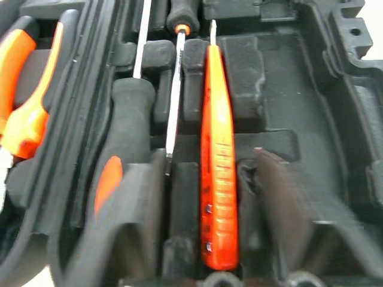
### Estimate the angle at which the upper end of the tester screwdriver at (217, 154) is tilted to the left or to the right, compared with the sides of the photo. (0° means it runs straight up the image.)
1 degree left

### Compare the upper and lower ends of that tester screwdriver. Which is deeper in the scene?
Upper

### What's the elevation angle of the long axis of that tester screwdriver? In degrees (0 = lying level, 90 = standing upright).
2 degrees

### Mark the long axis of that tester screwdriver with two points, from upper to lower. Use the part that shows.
(215, 43) and (219, 270)

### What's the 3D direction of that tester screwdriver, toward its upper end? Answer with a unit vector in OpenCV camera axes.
[0.03, -0.92, 0.38]

